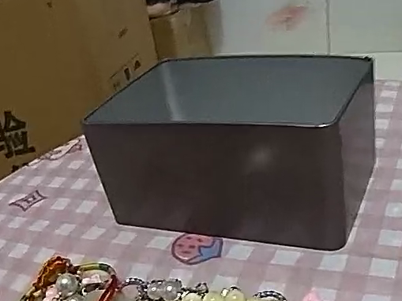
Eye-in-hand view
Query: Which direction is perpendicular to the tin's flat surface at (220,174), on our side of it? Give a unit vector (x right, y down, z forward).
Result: (-0.44, 0.50, -0.75)
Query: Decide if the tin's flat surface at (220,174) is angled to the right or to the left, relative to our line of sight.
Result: to the left
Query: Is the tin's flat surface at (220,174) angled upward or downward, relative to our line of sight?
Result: downward
